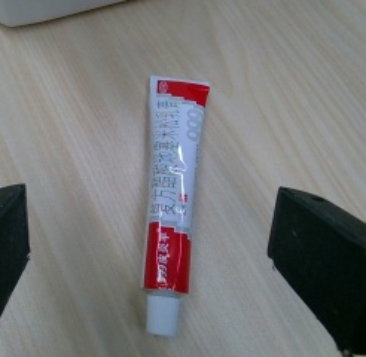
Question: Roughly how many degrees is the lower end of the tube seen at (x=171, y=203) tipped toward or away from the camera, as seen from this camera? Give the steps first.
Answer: Ends: lower (x=161, y=335); upper (x=180, y=76)
Axis, upper to lower (right, down, forward): x=-0.06, y=0.93, z=-0.36
Result: Toward by 19 deg

